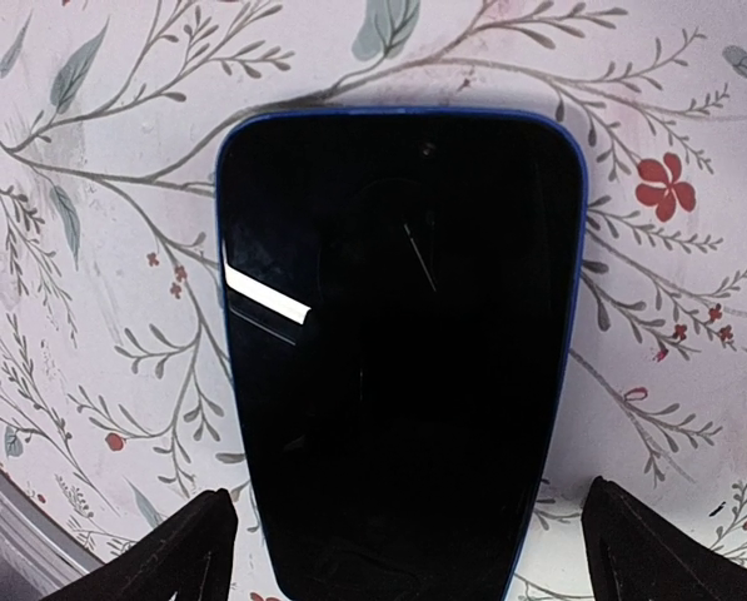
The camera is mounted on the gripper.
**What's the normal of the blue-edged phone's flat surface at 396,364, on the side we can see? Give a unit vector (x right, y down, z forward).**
x=-0.22, y=0.29, z=-0.93

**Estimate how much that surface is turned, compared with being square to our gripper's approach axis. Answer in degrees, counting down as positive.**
-8

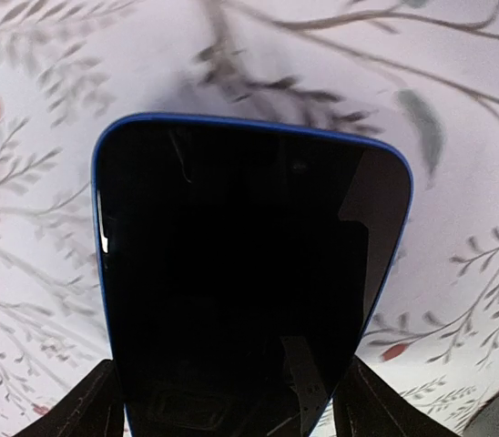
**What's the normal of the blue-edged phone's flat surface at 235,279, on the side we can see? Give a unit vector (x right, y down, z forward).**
x=0.08, y=0.36, z=-0.93

